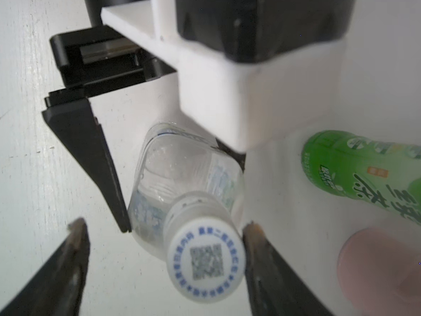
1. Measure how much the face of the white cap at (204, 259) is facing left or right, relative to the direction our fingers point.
Right by 1°.
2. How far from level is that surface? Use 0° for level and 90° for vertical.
9°.
